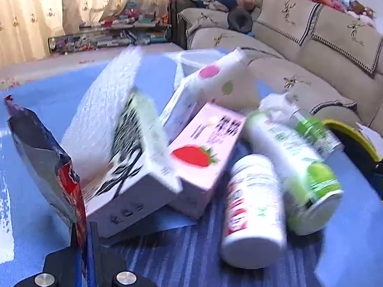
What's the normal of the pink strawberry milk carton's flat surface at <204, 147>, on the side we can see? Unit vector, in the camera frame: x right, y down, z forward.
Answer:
x=0.19, y=-0.78, z=-0.59
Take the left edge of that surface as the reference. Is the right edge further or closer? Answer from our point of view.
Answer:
further
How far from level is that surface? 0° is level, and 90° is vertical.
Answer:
2 degrees
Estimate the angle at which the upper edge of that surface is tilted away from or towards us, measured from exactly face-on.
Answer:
53 degrees away
